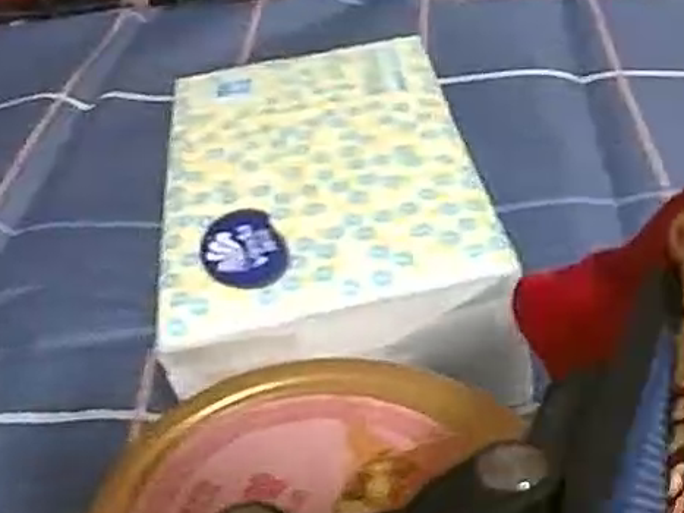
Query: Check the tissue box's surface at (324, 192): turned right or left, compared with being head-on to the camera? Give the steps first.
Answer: Normal (right, down, forward): [-0.17, -0.75, -0.64]
Result: left
